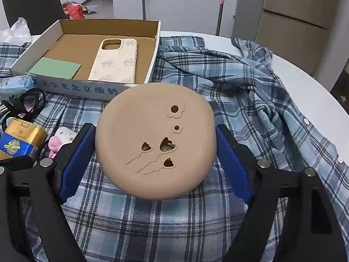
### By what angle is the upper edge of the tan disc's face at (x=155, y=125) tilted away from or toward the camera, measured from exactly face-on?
22 degrees away

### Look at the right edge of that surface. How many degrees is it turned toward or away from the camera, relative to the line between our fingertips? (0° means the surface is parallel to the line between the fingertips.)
2 degrees toward

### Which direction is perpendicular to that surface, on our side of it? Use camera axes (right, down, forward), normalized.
x=0.07, y=-0.35, z=-0.93

